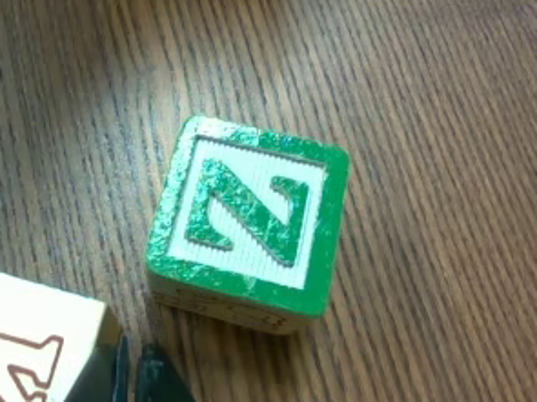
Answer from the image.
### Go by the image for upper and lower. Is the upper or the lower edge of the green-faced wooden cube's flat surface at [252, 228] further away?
Upper.

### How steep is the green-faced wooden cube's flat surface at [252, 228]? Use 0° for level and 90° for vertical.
1 deg.

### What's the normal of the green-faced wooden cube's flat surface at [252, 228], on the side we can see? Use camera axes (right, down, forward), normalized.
x=0.15, y=-0.31, z=-0.94

